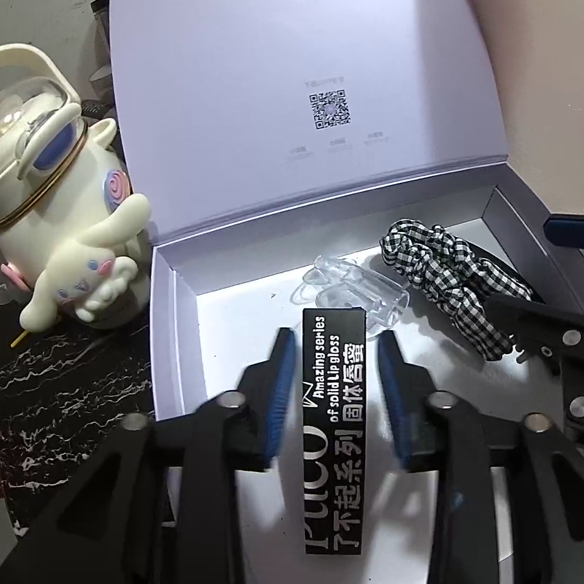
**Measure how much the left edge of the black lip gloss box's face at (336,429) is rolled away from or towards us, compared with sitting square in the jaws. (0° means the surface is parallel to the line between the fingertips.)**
3° away from us

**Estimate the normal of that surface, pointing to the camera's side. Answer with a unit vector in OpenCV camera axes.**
x=-0.16, y=-0.13, z=-0.98

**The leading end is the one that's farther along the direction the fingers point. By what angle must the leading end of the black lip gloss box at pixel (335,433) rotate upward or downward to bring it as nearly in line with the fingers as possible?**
Turn it 61° downward

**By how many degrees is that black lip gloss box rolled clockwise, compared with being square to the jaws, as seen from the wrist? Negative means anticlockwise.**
0

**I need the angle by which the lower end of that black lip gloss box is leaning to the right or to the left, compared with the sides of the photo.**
0°

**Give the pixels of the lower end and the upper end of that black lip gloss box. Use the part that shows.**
(334,554) and (335,308)

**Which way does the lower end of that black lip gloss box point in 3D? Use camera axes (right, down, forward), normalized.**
x=-0.02, y=0.99, z=-0.13

